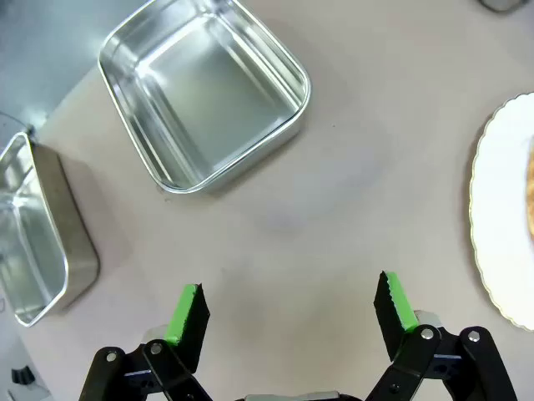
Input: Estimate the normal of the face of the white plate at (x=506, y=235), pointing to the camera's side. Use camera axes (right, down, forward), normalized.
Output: (-0.13, -0.11, -0.99)
